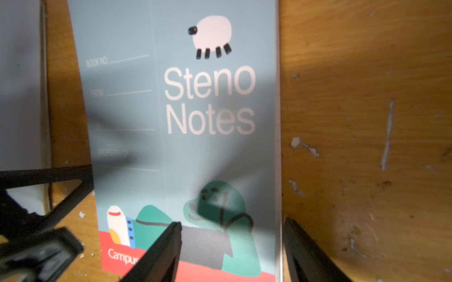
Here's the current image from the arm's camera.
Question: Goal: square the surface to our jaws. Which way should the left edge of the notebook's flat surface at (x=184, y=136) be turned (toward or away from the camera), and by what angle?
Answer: turn it toward the camera by 17 degrees

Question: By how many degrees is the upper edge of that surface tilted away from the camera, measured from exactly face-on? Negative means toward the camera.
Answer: -7

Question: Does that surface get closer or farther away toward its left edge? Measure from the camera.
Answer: farther away

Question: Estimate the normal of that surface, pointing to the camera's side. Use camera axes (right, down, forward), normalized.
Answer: [-0.31, 0.13, -0.94]

